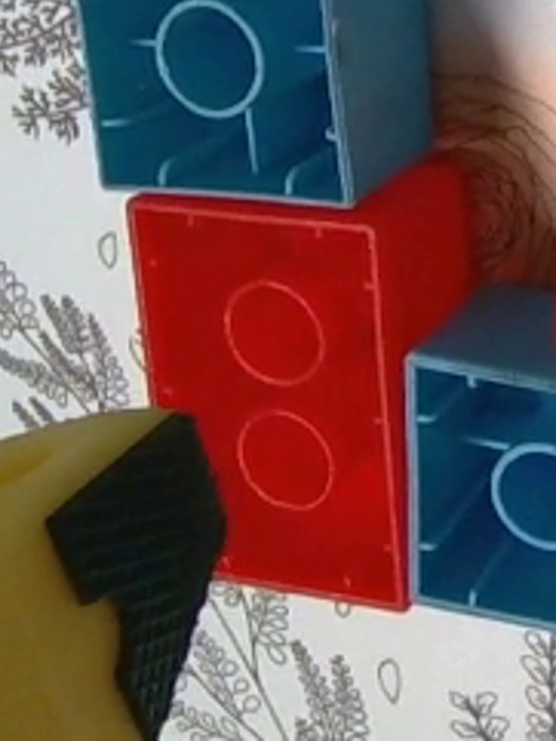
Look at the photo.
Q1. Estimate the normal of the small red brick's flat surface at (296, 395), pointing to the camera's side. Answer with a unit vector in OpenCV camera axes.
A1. [-0.53, 0.43, -0.73]

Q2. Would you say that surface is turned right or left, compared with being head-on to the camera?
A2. Left.

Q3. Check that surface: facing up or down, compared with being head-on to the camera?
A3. Down.

